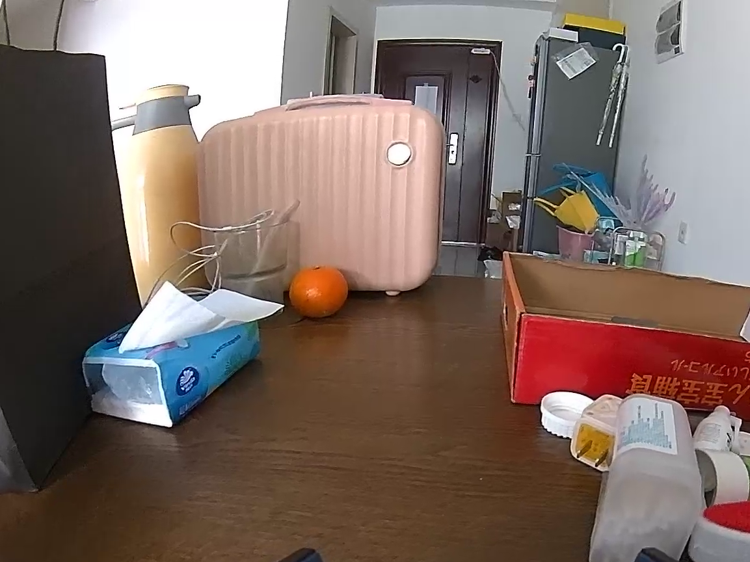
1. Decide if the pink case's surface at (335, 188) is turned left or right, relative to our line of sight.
left
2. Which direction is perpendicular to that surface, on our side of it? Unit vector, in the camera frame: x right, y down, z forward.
(-0.14, 0.27, -0.95)
